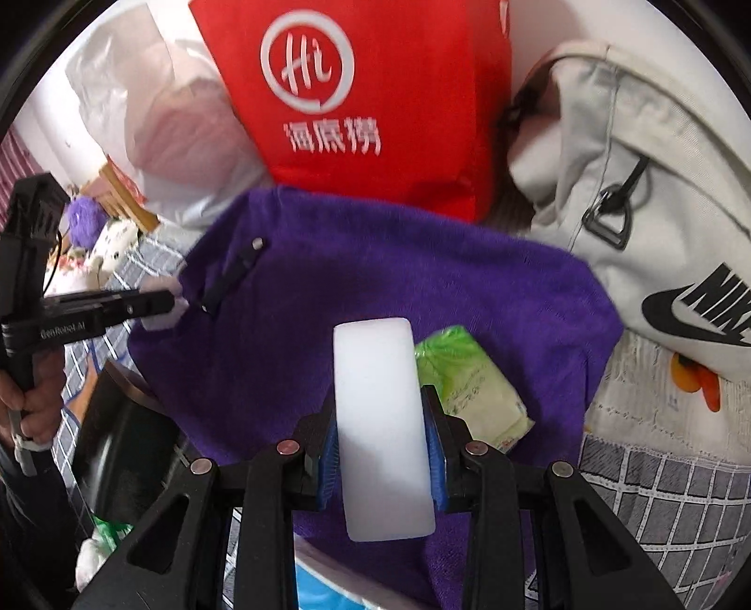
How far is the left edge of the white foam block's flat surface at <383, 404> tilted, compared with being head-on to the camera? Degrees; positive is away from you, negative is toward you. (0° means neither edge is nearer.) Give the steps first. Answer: Normal (right, down, forward): (-0.12, -0.56, -0.82)
Result: 6
